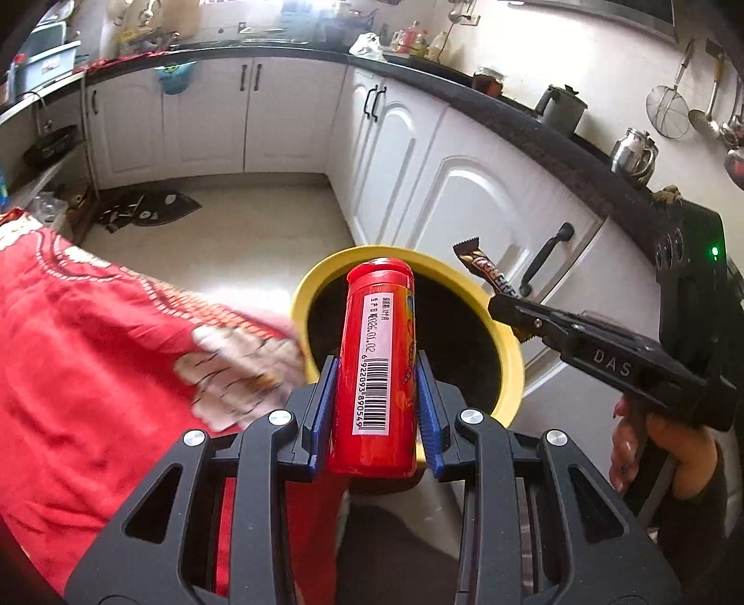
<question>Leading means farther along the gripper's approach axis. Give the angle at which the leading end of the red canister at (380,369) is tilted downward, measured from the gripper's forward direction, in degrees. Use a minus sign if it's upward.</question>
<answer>-40</answer>
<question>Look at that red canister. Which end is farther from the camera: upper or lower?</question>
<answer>Upper</answer>
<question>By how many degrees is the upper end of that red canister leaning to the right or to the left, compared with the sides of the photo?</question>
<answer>Right by 5 degrees</answer>
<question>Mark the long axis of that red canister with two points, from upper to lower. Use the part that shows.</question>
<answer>(389,257) and (369,479)</answer>
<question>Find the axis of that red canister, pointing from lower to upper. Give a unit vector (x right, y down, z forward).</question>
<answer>x=0.10, y=-0.83, z=0.55</answer>
